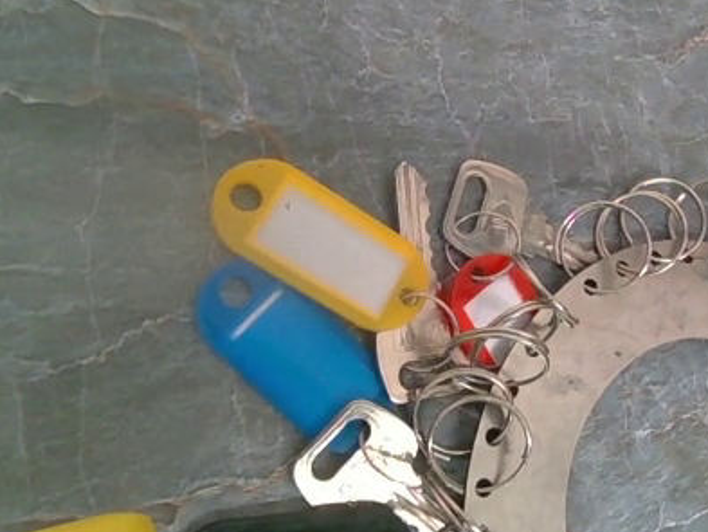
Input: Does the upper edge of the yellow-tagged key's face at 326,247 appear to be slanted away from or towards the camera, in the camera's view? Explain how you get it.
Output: Normal (right, down, forward): [0.23, -0.18, -0.96]
Result: away
